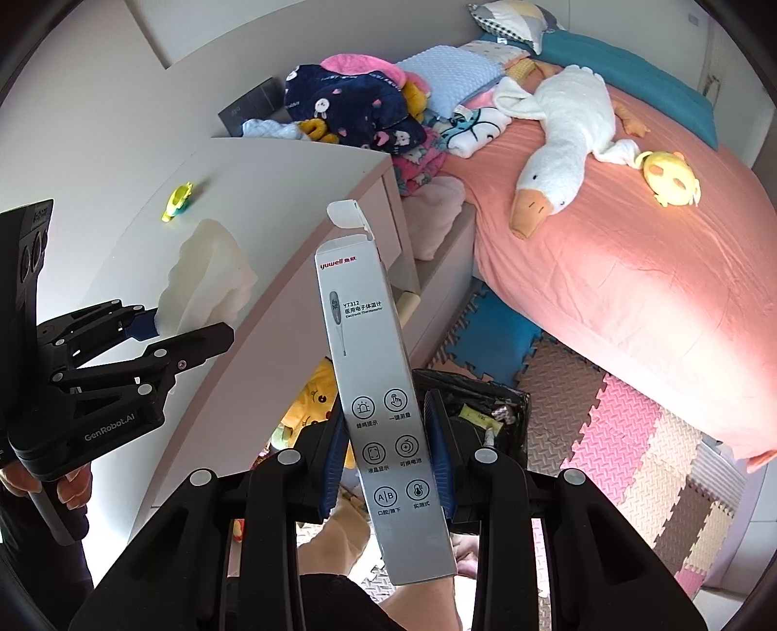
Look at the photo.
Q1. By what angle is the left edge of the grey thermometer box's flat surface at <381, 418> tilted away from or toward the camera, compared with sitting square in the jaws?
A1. 2° away from the camera.

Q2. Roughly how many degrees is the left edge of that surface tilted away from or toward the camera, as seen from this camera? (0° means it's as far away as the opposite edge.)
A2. 3° away from the camera.

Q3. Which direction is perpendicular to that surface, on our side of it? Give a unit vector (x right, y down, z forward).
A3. (-0.03, -0.31, -0.95)

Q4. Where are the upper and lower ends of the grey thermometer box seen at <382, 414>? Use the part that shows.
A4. <344, 236> and <427, 587>

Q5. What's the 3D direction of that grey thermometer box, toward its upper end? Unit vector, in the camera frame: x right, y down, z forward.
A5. (-0.23, -0.92, 0.31)

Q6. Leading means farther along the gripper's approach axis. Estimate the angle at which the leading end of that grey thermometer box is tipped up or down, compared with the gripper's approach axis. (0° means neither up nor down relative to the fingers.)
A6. 59° up.

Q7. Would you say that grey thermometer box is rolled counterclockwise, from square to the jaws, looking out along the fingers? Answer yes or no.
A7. Yes.

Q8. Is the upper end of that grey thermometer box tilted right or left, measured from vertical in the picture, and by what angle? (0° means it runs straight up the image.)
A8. 13° left.

